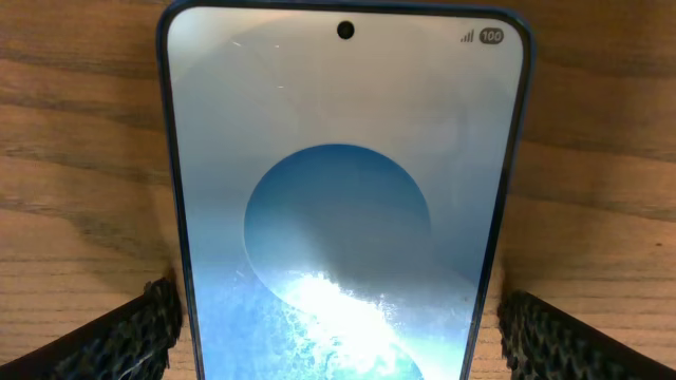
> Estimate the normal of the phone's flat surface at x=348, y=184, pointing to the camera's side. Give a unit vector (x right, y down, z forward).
(0.01, 0.30, -0.95)
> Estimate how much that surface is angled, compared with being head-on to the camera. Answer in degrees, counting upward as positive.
-17
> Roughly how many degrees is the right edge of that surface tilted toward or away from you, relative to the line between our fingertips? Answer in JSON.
{"direction": "away", "degrees": 1}
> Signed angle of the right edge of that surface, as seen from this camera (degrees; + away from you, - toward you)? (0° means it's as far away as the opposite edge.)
2
